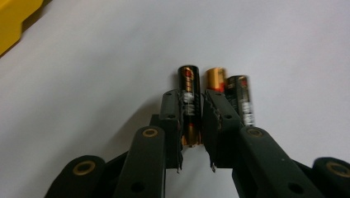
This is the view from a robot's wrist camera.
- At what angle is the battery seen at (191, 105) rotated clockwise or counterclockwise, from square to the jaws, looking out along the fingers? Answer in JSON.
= {"direction": "CCW", "degrees": 2}
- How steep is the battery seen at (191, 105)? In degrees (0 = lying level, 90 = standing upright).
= 2°
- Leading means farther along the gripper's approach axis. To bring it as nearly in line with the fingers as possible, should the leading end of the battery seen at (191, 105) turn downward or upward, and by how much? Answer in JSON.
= {"turn": "down", "degrees": 61}
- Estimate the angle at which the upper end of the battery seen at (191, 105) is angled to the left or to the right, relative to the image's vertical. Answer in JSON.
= {"direction": "left", "degrees": 2}
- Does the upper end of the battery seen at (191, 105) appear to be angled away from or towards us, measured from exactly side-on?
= away
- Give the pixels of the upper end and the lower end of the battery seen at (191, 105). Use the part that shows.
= (189, 65) and (192, 146)
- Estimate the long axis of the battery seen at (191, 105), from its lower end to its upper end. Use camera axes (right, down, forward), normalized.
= x=-0.02, y=-0.98, z=0.19
